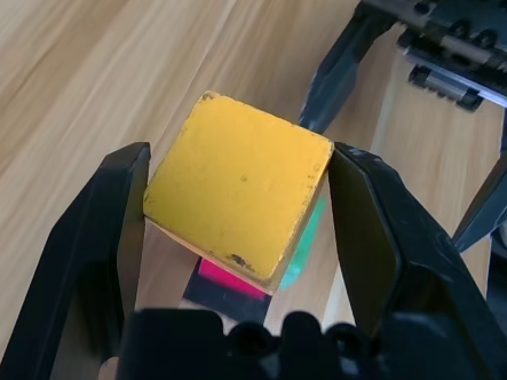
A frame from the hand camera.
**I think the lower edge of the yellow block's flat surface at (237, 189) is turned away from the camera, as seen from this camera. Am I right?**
no

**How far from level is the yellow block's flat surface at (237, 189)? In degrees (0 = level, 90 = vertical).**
14°

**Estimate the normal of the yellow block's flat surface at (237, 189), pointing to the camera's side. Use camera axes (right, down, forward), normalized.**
(-0.09, -0.33, -0.94)

